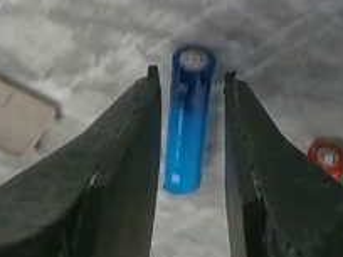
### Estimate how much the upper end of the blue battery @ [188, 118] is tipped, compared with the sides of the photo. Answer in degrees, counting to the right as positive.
5

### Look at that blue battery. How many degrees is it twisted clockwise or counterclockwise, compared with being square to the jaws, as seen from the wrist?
CW by 6 degrees

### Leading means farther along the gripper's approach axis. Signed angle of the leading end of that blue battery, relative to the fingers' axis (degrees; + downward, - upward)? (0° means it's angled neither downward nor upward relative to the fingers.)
-65

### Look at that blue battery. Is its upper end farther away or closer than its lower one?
Closer

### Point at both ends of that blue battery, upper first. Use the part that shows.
[195, 46] and [181, 194]

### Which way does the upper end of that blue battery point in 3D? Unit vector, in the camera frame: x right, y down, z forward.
x=0.06, y=-0.81, z=-0.58

